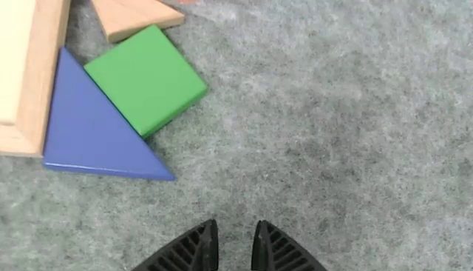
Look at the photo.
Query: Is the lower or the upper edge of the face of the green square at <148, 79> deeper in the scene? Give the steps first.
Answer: Normal (right, down, forward): (0.19, -0.27, -0.94)
Result: Upper
